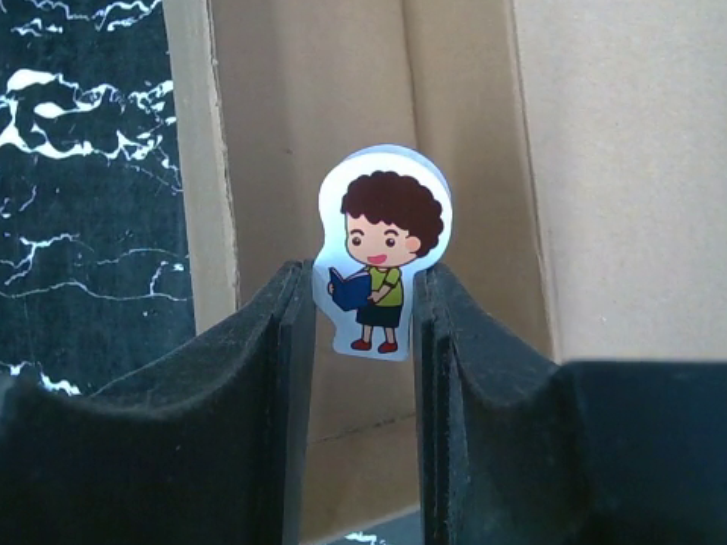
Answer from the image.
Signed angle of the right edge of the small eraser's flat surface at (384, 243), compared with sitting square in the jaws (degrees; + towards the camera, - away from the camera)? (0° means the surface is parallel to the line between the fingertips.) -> 5
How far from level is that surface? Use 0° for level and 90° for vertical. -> 11°
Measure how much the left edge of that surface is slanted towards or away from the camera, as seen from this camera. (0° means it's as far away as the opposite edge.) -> 5° away from the camera
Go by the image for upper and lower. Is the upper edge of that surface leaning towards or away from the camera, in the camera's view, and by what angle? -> 7° towards the camera
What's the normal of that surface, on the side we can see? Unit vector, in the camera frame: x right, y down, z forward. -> (-0.12, 0.17, -0.98)
